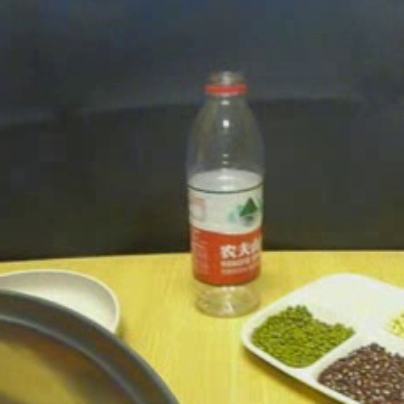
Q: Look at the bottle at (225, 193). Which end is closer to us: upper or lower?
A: upper
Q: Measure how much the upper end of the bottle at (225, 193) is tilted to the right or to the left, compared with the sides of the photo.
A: 0 deg
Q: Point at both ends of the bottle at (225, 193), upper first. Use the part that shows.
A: (226, 71) and (225, 316)
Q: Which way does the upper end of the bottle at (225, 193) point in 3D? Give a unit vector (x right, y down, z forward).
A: (-0.02, -0.99, -0.17)
